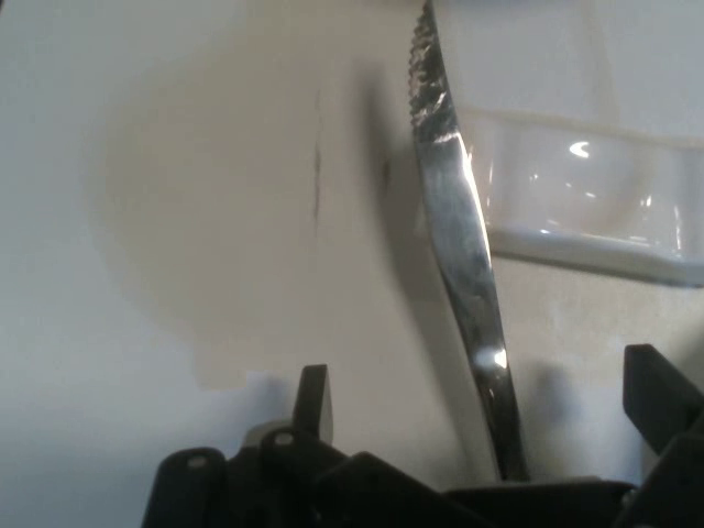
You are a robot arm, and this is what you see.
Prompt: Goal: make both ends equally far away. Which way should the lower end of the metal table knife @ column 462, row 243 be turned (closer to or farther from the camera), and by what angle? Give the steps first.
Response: Ends: lower column 515, row 481; upper column 410, row 6
Axis, upper to lower (right, down, forward): (0.22, 0.97, 0.03)
Result: Turn it closer to the camera by 3 degrees.

